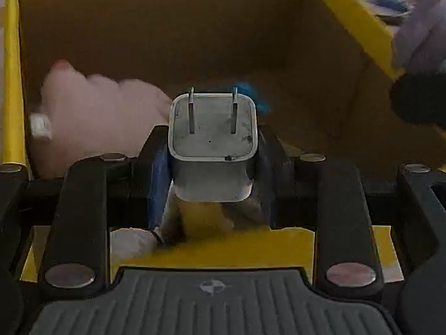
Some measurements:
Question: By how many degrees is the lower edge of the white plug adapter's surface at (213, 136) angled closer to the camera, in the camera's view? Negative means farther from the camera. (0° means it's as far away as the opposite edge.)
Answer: 38

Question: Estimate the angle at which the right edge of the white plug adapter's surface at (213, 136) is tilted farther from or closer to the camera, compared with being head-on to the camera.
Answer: 2 degrees farther from the camera

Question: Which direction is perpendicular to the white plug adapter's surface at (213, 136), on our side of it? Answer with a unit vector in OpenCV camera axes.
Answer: (0.05, -0.56, -0.83)

